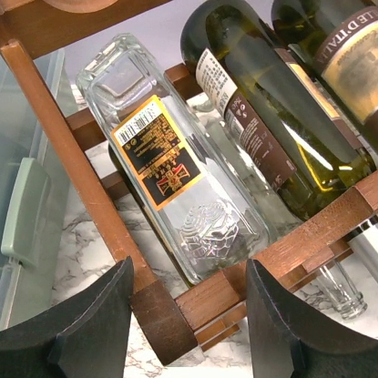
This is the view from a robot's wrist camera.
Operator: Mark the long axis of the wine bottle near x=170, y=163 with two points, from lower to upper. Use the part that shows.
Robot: x=230, y=267 and x=102, y=44
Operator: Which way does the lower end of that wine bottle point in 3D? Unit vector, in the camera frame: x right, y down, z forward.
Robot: (0.47, 0.81, -0.35)
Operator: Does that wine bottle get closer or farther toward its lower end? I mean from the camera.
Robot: Closer.
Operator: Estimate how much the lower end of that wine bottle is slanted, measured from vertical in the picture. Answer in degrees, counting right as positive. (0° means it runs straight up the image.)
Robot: 30
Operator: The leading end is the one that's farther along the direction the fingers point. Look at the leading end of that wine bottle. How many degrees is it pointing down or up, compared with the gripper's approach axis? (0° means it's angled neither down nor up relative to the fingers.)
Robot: Up by 23°.
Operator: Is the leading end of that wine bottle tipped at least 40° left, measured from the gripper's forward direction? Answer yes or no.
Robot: No.
